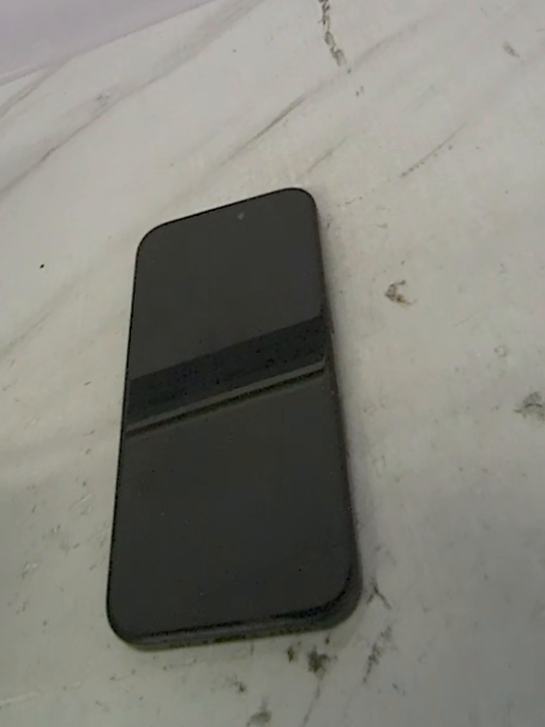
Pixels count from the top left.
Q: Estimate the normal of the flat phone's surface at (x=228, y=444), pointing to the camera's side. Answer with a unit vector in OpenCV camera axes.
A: [-0.30, -0.55, -0.78]
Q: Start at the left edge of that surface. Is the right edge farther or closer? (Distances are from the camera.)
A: Closer.
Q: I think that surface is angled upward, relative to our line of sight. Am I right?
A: Yes.
